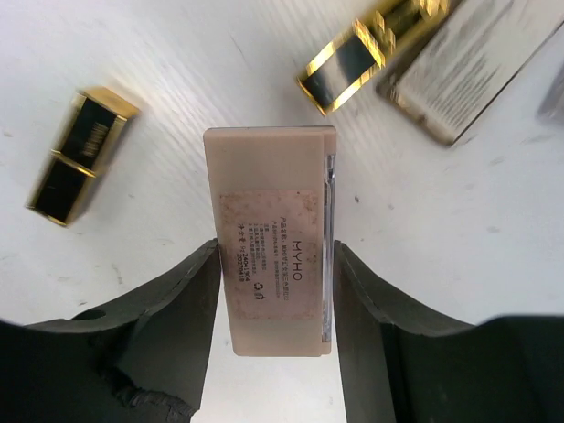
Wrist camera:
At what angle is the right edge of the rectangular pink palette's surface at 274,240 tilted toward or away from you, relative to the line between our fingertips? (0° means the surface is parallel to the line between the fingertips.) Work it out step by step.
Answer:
Normal (right, down, forward): (-0.05, 0.41, -0.91)
Line between the fingertips: (1.00, 0.01, -0.03)
Result: 1 degree toward.
